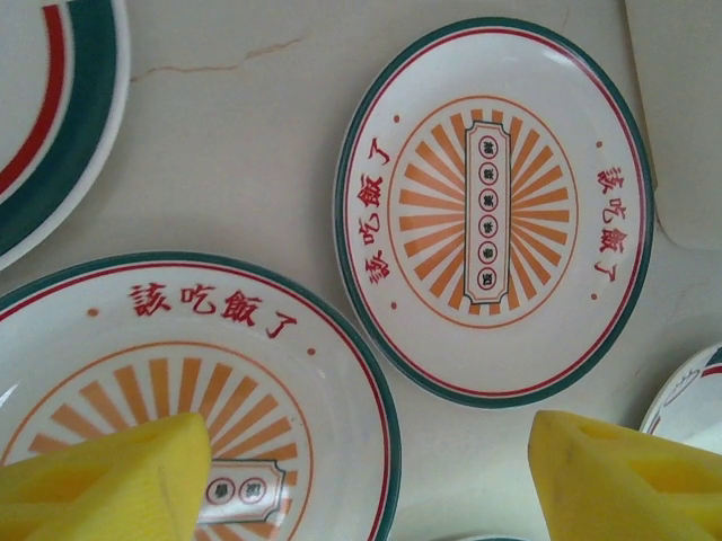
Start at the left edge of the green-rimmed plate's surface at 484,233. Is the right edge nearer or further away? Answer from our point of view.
further away
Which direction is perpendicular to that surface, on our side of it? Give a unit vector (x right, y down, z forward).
x=0.35, y=0.05, z=-0.94
